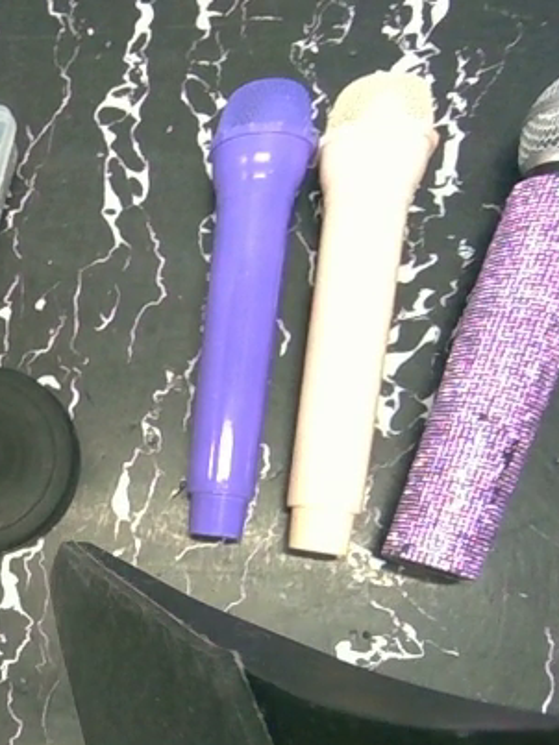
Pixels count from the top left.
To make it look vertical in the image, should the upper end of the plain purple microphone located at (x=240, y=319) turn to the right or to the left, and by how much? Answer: Turn it left by 7 degrees
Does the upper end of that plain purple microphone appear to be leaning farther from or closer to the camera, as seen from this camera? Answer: Farther
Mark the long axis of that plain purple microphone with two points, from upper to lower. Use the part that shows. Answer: (x=270, y=78) and (x=212, y=537)
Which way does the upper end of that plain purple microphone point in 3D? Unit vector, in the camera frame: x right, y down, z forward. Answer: [0.09, -0.98, 0.19]
